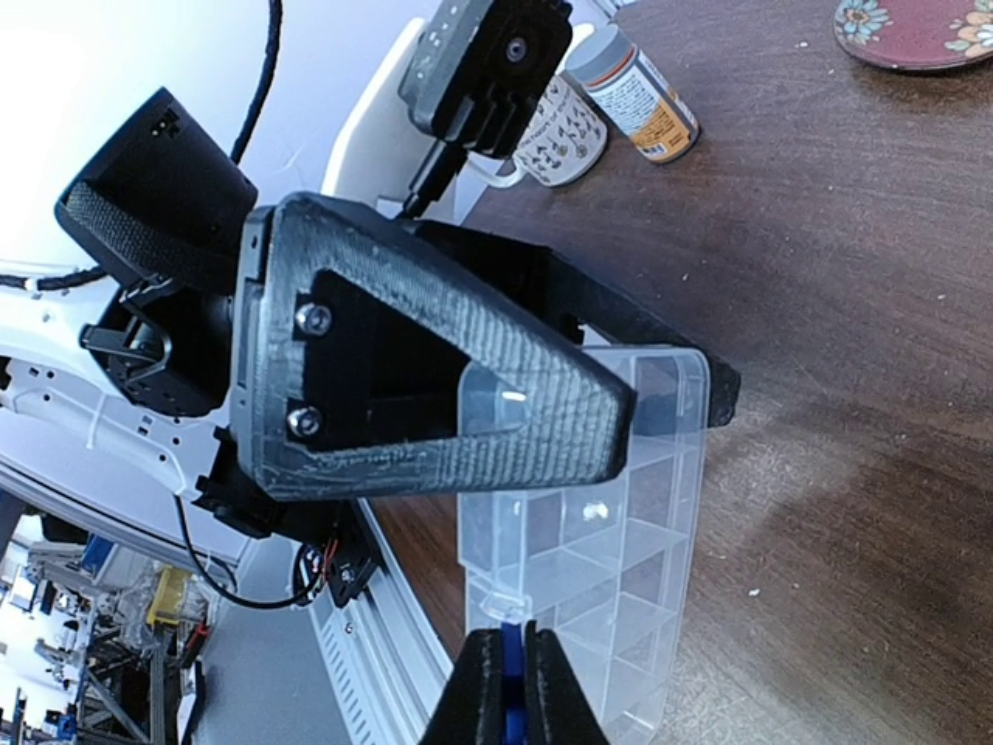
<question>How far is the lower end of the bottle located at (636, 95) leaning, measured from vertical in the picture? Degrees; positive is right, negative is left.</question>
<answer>39</answer>
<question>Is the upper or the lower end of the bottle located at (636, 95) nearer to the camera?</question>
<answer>Upper.</answer>
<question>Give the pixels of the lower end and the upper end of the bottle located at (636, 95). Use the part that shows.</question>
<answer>(682, 154) and (588, 37)</answer>
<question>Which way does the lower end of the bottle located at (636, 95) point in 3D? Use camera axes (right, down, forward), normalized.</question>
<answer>(0.69, 0.47, 0.55)</answer>
